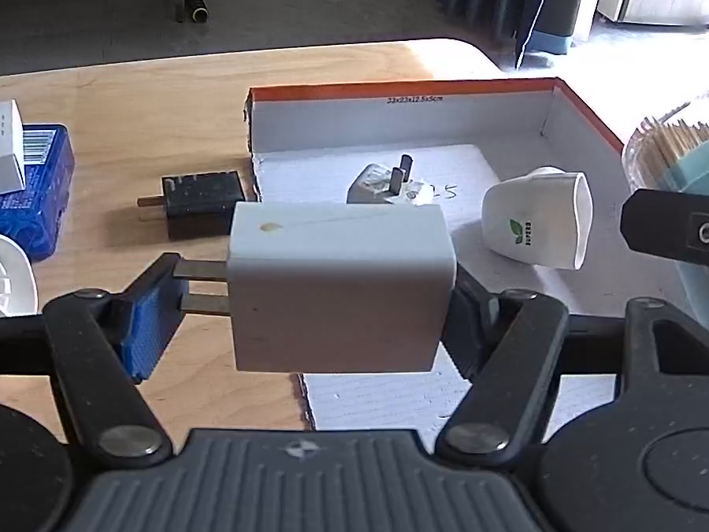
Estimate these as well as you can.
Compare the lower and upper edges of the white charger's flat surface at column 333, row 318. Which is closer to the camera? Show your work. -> Normal (right, down, forward): (0.04, 0.59, -0.80)
Result: upper
